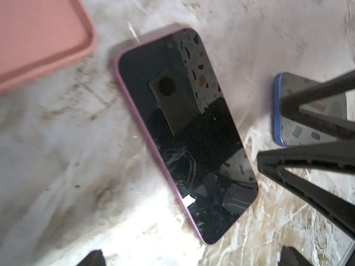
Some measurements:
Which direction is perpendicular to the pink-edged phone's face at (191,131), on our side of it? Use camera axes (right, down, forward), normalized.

(0.48, -0.04, -0.87)

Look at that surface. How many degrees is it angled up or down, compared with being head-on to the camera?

3° up

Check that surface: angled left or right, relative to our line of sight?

Right

